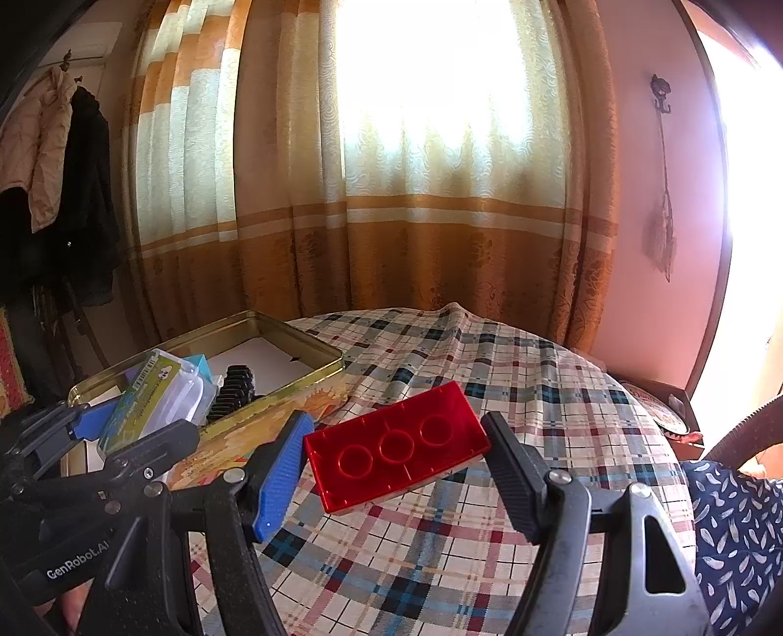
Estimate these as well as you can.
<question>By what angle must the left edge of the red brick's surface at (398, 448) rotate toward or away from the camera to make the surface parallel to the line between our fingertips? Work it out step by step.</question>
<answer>Normal (right, down, forward): (-0.09, -0.58, -0.81)
Line between the fingertips: (1.00, 0.00, -0.01)
Result: turn it toward the camera by 5 degrees</answer>
